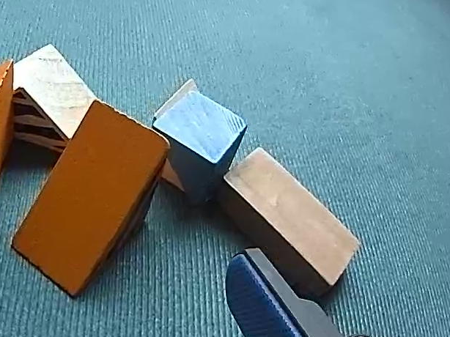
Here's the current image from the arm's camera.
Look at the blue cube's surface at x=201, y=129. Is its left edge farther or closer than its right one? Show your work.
Normal (right, down, forward): x=0.30, y=-0.64, z=-0.71
Result: Closer.
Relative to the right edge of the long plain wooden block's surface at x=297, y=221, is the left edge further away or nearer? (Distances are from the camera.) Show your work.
Normal (right, down, forward): x=0.33, y=-0.62, z=-0.72
Result: Nearer.
